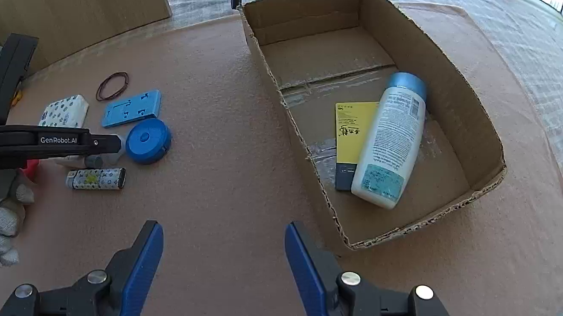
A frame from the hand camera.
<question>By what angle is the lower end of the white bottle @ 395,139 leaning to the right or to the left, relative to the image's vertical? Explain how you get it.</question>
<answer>Ends: lower 372,203; upper 410,73
Result: 16 degrees left</answer>
